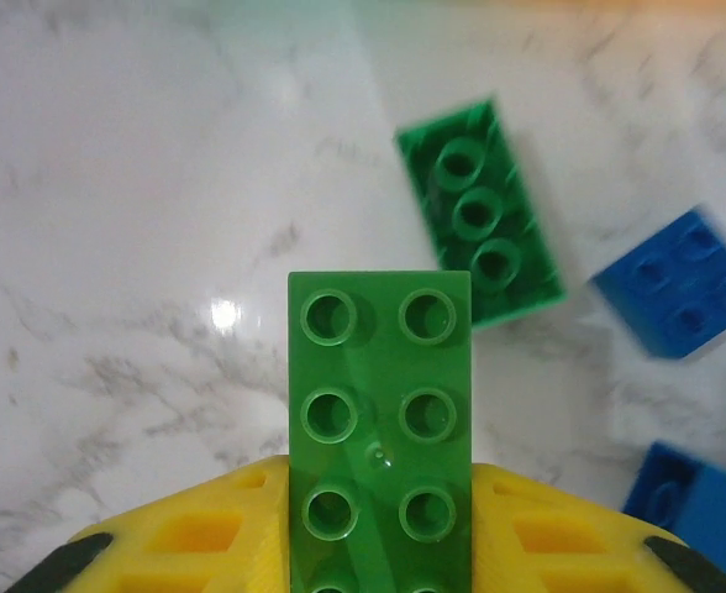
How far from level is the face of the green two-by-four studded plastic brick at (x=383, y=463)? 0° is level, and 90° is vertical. 5°
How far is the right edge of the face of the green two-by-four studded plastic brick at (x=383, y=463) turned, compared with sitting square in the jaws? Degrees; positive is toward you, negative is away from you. 4
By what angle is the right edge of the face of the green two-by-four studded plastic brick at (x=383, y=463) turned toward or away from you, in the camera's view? toward me by 4°
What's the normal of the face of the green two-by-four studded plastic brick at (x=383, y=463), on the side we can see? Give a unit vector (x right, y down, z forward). [-0.11, -0.07, -0.99]
